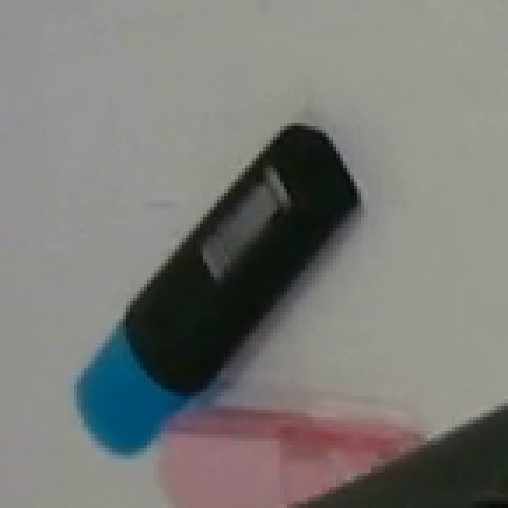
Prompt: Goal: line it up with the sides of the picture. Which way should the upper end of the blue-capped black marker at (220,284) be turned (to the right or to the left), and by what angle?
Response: Turn it left by 40 degrees

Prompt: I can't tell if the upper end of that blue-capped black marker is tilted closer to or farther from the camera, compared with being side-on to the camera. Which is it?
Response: Closer

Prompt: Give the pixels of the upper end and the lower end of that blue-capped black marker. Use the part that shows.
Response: (337,142) and (90,440)

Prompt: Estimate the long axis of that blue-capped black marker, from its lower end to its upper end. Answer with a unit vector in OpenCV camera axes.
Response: x=0.41, y=-0.57, z=-0.71

